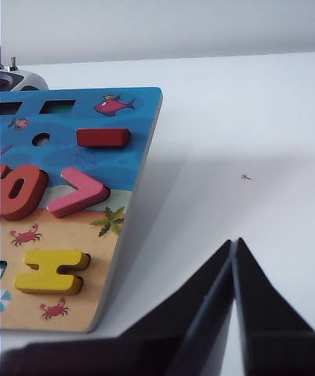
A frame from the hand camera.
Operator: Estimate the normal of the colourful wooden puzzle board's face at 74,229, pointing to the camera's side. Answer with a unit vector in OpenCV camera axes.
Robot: [-0.27, -0.53, -0.80]
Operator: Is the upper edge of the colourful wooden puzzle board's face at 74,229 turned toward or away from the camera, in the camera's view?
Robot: Away.
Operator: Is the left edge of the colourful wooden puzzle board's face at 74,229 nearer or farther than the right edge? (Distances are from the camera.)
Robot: Farther.
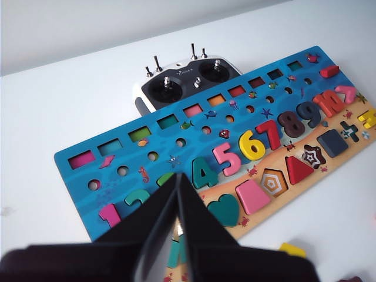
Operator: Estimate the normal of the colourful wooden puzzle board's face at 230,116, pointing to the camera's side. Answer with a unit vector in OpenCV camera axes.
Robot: [0.19, -0.43, -0.88]
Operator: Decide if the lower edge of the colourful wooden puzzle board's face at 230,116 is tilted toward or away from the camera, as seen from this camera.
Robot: Toward.
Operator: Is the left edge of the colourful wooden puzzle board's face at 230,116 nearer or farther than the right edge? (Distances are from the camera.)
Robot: Nearer.
